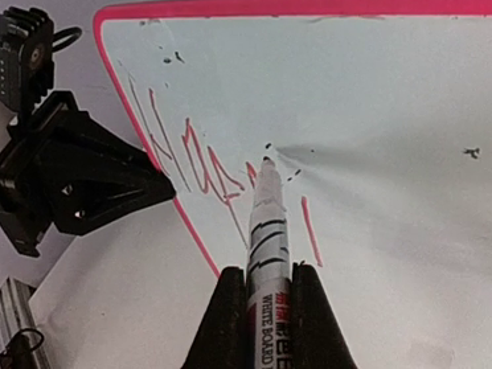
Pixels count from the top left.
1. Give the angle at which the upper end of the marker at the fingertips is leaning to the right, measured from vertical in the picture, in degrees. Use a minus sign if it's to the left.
1
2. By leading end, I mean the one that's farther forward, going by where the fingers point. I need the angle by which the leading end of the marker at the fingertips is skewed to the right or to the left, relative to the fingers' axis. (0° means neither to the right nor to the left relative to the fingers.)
0 degrees
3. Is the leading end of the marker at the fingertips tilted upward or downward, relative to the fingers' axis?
Down
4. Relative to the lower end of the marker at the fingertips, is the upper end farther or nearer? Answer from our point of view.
Farther
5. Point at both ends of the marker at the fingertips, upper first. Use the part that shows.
column 270, row 158 and column 267, row 368
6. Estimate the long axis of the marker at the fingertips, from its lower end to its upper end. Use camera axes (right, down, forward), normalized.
[0.06, -0.46, 0.89]
